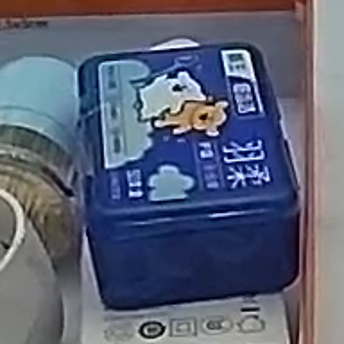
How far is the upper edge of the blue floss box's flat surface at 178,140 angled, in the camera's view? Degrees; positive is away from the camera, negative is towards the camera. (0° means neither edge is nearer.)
56
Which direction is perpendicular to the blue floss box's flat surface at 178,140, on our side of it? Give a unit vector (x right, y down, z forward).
x=-0.07, y=-0.81, z=-0.58
